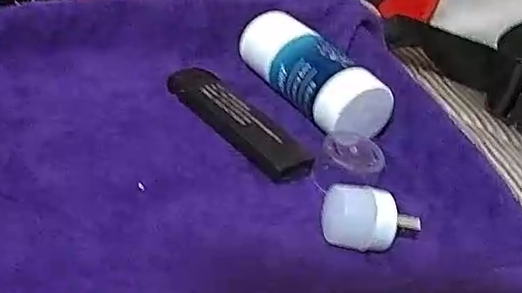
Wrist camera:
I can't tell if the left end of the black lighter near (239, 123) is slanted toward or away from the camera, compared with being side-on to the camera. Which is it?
away
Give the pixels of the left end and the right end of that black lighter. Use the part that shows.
(174, 70) and (302, 178)
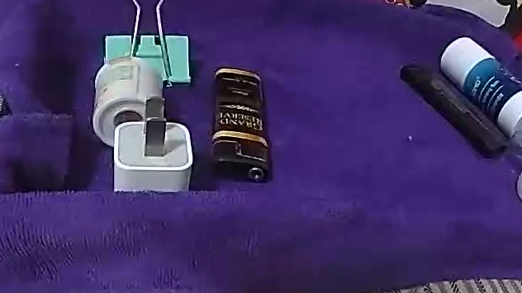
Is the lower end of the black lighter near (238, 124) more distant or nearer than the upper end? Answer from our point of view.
nearer
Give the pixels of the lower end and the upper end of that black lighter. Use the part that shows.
(240, 182) and (236, 67)
